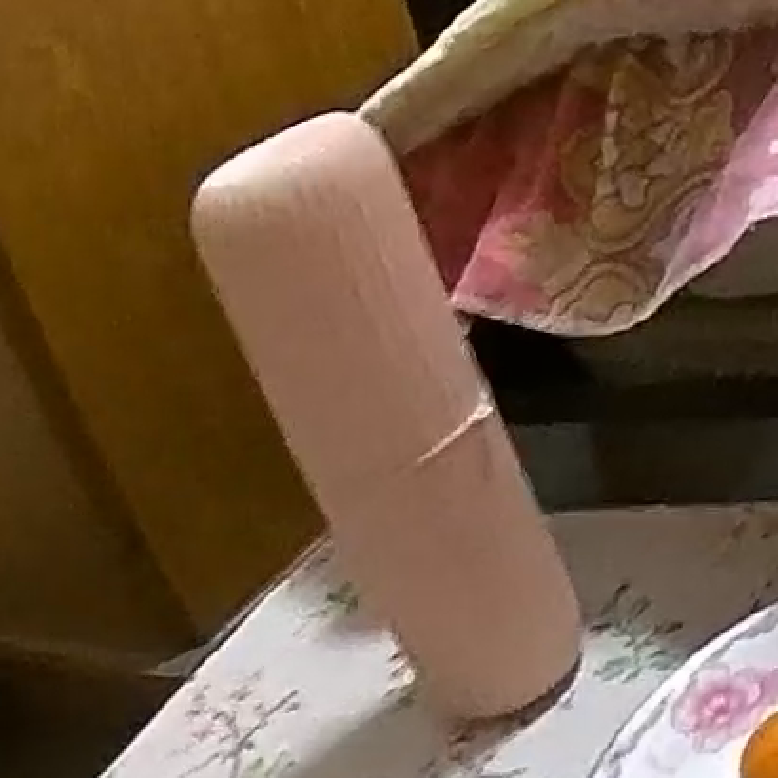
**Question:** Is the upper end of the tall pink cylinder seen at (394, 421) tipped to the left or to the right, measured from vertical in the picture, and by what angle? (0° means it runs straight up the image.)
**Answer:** left by 25 degrees

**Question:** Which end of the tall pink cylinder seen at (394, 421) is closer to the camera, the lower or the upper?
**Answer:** upper

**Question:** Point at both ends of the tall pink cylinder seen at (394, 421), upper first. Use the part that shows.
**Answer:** (270, 137) and (533, 702)

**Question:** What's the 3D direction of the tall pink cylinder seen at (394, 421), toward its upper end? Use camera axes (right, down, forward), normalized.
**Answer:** x=-0.42, y=-0.85, z=-0.33

